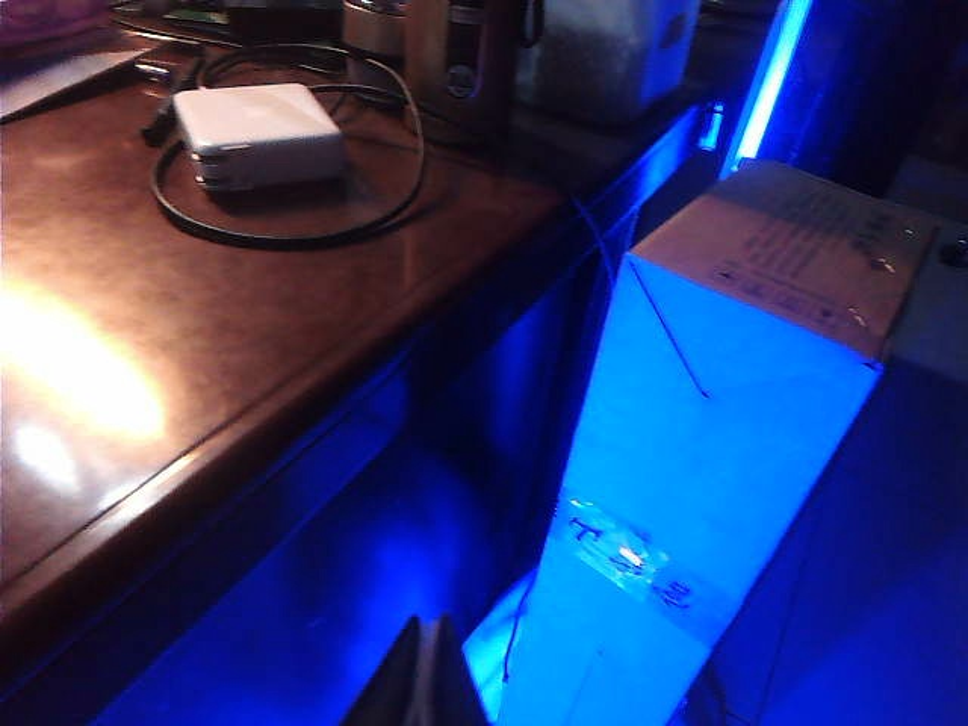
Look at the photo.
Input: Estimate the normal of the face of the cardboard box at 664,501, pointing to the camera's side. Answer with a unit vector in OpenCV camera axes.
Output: (-0.60, 0.45, -0.66)
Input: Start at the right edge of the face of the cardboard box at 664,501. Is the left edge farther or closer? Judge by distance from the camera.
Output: Farther.
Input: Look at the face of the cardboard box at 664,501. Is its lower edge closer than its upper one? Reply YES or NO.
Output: NO
